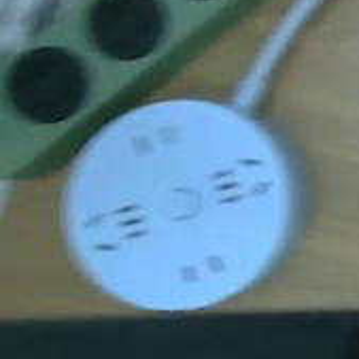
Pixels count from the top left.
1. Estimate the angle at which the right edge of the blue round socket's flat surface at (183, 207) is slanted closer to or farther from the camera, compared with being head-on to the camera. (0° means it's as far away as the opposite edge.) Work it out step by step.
Normal (right, down, forward): (-0.39, 0.03, -0.92)
Result: 22° closer to the camera.
